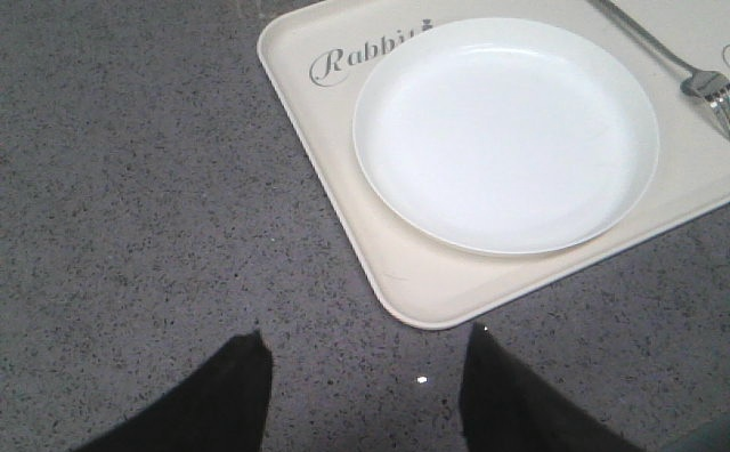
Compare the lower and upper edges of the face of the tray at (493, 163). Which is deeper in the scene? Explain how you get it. Normal (right, down, forward): x=-0.07, y=-0.51, z=-0.86
Result: The upper edge.
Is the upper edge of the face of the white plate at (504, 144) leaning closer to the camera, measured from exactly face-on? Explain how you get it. Normal (right, down, forward): x=-0.06, y=-0.50, z=-0.86
Result: No.
